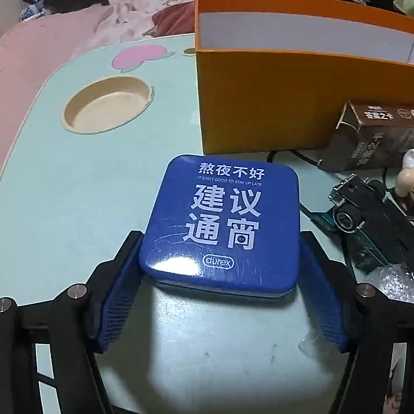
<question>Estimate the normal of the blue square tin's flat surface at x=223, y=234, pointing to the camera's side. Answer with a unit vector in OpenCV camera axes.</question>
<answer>(-0.04, -0.49, -0.87)</answer>
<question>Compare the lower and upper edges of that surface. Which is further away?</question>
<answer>the upper edge</answer>
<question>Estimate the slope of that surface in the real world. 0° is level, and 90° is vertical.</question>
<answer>3°</answer>
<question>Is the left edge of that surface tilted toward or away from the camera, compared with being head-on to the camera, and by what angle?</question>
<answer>0°</answer>
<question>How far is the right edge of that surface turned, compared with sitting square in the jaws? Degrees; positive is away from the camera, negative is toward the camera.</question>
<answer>-1</answer>
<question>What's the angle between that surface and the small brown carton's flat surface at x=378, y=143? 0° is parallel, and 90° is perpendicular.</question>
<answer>87°</answer>
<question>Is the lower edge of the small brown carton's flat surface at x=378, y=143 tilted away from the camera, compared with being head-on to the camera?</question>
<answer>yes</answer>
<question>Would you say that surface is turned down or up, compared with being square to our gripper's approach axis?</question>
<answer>down</answer>
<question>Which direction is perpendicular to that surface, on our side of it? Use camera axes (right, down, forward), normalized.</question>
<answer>(0.05, 0.84, -0.54)</answer>
